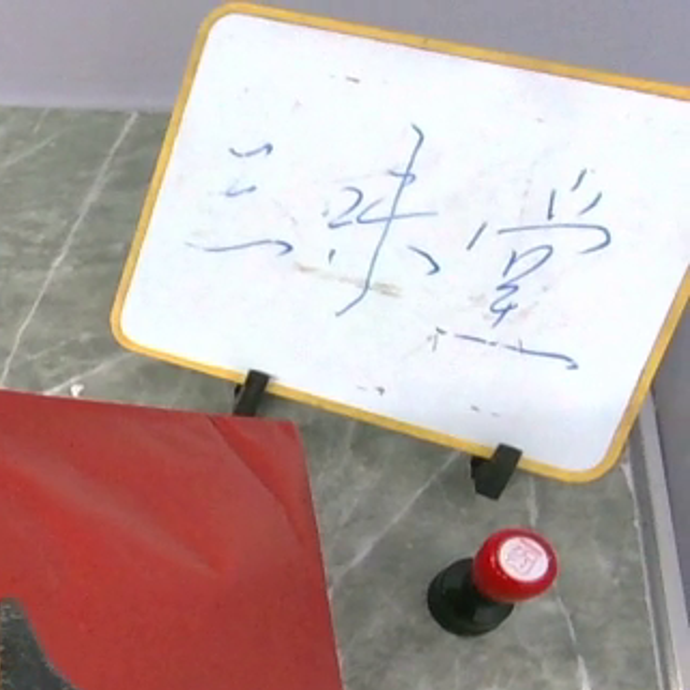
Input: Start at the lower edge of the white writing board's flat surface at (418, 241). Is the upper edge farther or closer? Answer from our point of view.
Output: Farther.
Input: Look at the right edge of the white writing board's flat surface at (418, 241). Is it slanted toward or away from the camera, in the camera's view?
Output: Away.
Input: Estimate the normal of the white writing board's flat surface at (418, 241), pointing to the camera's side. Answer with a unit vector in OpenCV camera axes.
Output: [0.10, -0.07, -0.99]
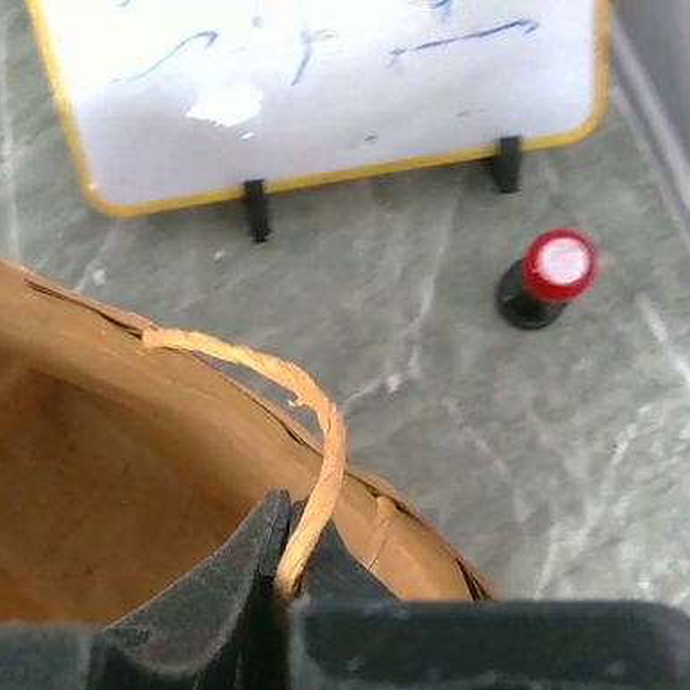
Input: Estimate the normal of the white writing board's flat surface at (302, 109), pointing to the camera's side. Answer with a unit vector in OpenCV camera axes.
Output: [0.05, 0.33, -0.94]
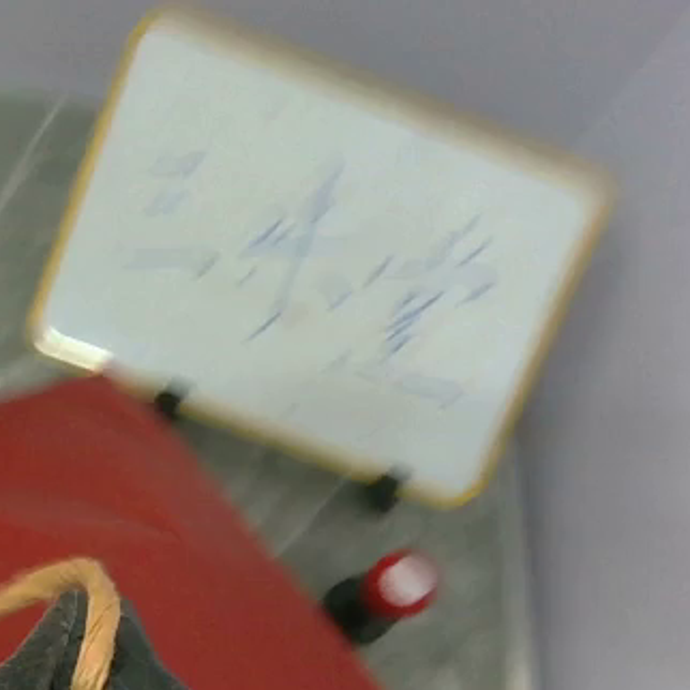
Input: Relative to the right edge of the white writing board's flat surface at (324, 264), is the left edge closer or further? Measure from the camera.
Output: Closer.
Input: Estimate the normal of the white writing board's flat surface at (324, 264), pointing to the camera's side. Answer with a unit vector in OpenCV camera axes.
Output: [0.22, -0.05, -0.97]
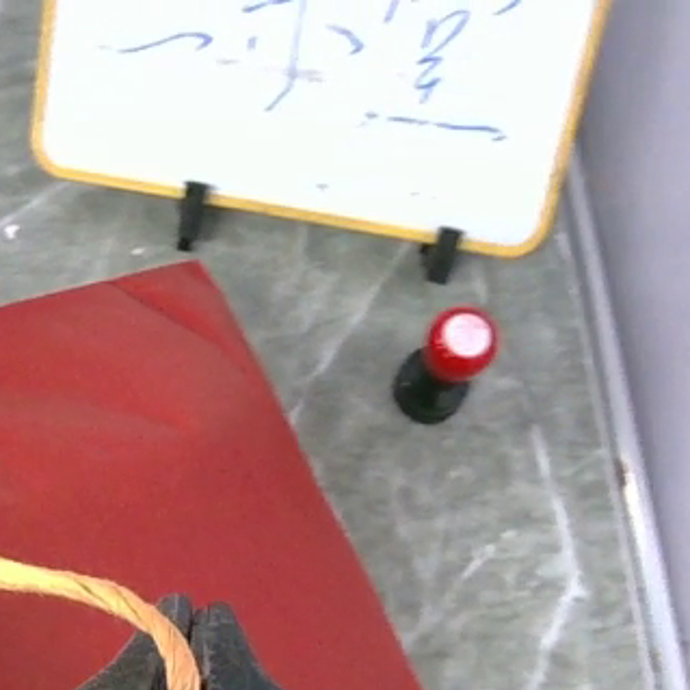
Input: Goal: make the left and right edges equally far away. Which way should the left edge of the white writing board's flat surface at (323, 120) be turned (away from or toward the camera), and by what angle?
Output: Turn it away from the camera by 4°.
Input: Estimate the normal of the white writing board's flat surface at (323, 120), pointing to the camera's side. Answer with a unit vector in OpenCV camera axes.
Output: [0.09, 0.08, -0.99]
